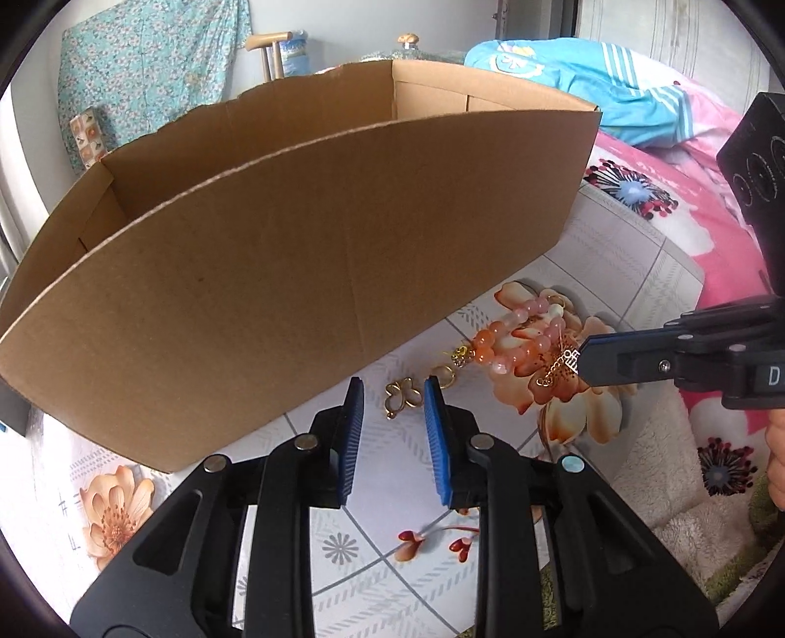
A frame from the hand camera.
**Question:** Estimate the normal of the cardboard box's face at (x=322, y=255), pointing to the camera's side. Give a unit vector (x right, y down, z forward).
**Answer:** x=0.57, y=0.68, z=-0.46

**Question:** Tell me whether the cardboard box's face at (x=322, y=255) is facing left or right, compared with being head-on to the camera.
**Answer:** Right.

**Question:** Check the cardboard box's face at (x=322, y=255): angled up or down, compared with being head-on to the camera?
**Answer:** Down.

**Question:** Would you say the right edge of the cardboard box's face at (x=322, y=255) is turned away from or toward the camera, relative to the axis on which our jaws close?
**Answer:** Away from the camera.

